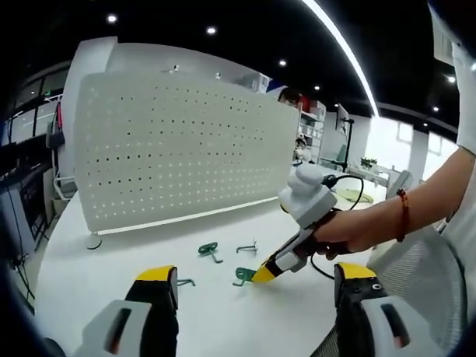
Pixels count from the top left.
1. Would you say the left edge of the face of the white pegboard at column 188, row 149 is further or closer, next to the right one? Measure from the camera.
Closer
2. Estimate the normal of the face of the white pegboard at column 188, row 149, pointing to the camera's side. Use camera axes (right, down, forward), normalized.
(0.58, 0.28, -0.76)
